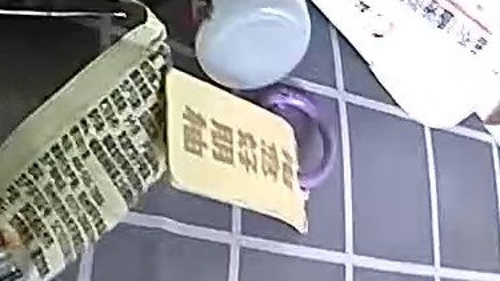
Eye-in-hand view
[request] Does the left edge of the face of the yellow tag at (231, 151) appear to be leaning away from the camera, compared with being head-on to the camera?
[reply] No.
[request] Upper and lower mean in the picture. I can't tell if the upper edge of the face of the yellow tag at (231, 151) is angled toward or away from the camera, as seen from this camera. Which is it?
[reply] Away.
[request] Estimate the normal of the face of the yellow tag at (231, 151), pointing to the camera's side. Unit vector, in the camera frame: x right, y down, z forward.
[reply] x=0.82, y=-0.28, z=-0.50
